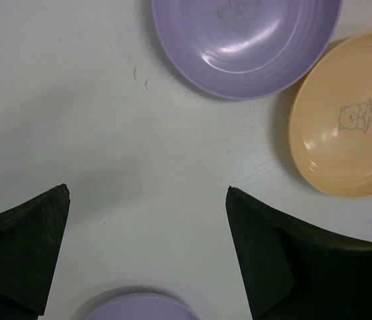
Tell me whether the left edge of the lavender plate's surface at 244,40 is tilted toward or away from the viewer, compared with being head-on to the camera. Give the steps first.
Normal (right, down, forward): x=0.17, y=0.25, z=-0.95
Result: toward
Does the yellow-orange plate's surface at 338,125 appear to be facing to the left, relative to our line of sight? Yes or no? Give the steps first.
Normal (right, down, forward): x=0.19, y=0.25, z=-0.95
Result: no
